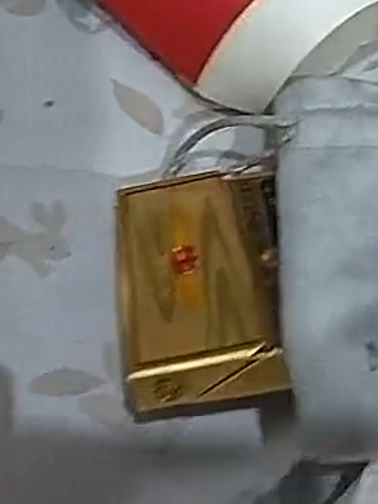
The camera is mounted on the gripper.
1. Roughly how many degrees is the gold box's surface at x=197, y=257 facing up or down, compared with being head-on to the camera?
48 deg up
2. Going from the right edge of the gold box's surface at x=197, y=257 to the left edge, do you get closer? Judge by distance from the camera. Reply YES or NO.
NO
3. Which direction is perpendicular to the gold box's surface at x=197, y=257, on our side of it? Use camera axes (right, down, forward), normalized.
(-0.19, -0.73, -0.66)
